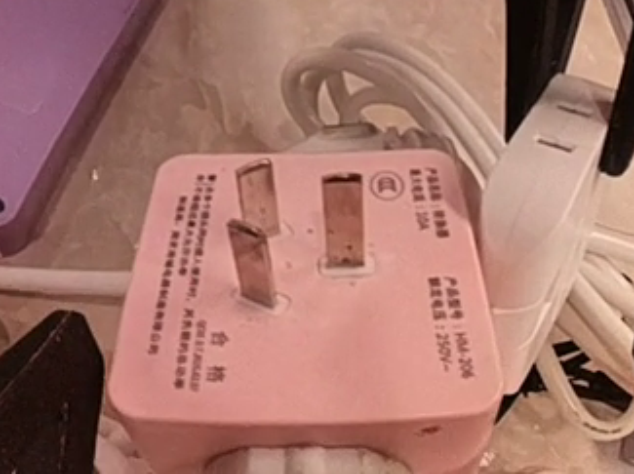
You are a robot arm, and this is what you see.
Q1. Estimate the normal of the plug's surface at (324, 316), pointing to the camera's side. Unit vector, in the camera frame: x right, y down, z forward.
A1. (-0.04, -0.63, -0.78)

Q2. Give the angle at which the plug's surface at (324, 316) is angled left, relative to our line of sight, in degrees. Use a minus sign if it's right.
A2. 2

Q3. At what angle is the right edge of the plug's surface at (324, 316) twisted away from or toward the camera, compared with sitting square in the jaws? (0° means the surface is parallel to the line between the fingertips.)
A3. 1 degree away

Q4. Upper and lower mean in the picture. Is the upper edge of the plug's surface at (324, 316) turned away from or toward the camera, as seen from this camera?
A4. Away

